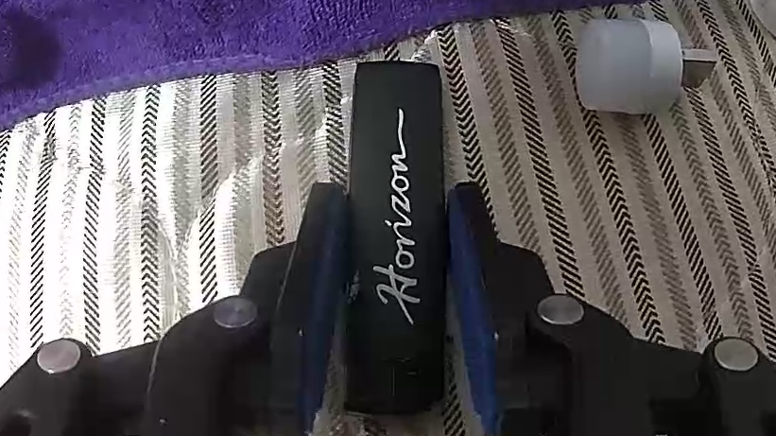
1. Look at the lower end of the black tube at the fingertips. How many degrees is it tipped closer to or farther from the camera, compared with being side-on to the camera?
Closer to the camera by 12 deg.
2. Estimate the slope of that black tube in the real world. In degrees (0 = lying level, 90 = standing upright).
3 deg.
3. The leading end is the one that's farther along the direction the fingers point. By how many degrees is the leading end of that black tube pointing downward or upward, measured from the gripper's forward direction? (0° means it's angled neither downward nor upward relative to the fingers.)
Upward by 45 deg.
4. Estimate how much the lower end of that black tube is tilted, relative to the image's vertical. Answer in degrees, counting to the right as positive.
0
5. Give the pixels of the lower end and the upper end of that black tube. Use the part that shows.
(399, 417) and (400, 60)
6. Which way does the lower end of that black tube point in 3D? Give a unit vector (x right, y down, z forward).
x=-0.01, y=0.97, z=-0.22
